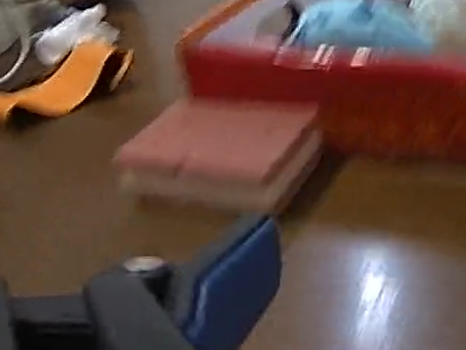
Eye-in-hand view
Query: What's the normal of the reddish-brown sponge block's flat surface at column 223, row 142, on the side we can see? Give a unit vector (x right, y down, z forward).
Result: (-0.21, -0.83, -0.52)
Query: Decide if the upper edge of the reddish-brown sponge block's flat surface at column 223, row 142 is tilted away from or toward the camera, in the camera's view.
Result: Away
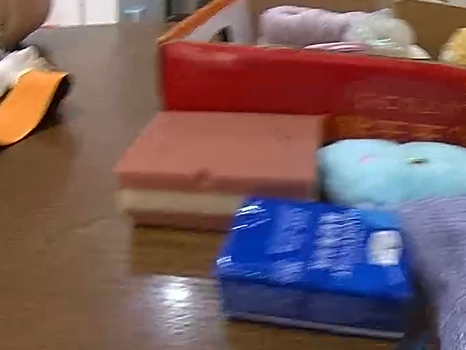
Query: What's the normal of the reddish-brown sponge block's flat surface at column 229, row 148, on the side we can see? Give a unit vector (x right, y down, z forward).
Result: (-0.05, -0.85, -0.53)
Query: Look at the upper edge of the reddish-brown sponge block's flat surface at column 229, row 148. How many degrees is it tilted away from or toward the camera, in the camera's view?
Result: Away by 61 degrees
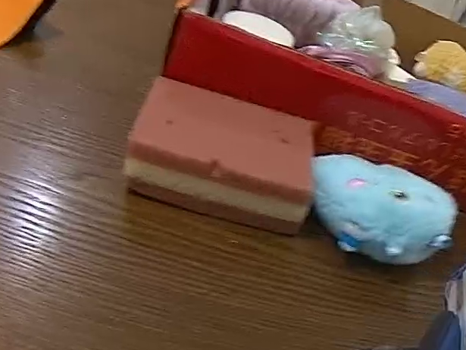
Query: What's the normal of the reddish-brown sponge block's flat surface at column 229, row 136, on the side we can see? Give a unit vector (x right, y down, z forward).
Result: (0.25, -0.76, -0.60)
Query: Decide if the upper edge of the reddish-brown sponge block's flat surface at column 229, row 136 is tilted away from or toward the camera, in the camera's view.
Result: Away
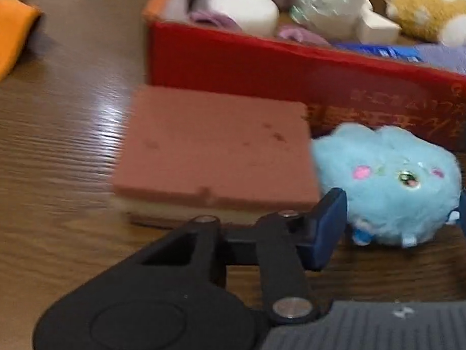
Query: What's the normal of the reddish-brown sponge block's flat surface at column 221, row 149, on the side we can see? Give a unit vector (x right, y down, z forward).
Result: (0.08, -0.61, -0.79)
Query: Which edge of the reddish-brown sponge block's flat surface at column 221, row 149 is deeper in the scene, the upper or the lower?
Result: Upper
